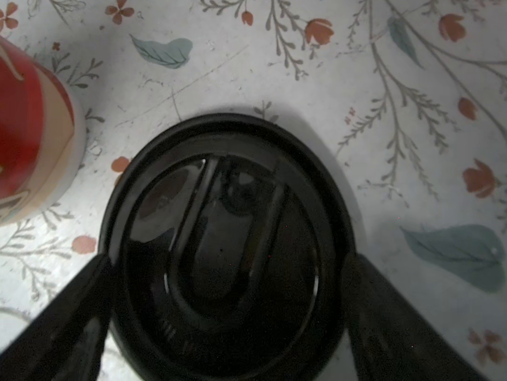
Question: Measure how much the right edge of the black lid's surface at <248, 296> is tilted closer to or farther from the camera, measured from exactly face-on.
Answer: 0°

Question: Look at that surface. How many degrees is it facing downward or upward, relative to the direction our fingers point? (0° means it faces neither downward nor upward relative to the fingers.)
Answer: up by 39°

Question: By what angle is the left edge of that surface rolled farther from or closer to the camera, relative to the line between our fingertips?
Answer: farther by 3°

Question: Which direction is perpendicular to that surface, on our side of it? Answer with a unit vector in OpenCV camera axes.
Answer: (0.01, 0.06, -1.00)

